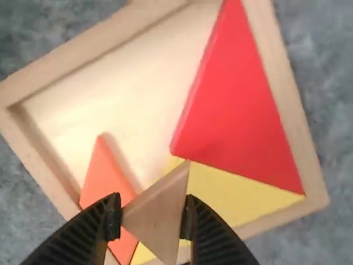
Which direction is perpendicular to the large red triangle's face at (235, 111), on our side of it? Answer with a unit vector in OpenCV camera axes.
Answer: [0.08, 0.28, -0.96]
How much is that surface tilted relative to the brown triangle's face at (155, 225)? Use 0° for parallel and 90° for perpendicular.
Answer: 22 degrees
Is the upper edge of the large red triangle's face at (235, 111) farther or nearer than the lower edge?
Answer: Nearer
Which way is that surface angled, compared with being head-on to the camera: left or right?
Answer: Right
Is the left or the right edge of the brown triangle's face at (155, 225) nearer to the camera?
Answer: Right
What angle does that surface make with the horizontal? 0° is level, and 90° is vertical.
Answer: 25 degrees
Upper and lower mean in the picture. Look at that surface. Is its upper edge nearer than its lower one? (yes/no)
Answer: Yes
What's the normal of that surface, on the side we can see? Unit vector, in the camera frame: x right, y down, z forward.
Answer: [-0.23, 0.07, -0.97]
